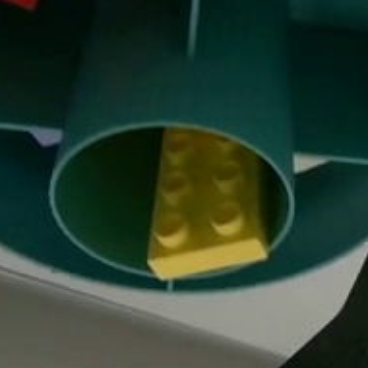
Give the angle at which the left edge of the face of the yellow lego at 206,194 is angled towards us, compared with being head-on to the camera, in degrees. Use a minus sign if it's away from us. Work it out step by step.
Normal (right, down, forward): (-0.32, -0.55, -0.77)
Result: -21
